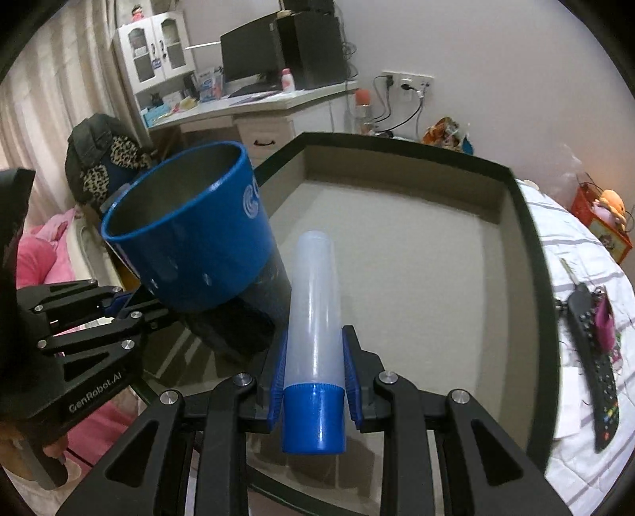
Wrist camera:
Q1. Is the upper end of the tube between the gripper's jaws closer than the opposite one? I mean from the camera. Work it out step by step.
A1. Ends: upper (313, 231); lower (314, 455)
Axis, lower to upper (right, down, forward): x=-0.01, y=-0.64, z=0.77
Result: no

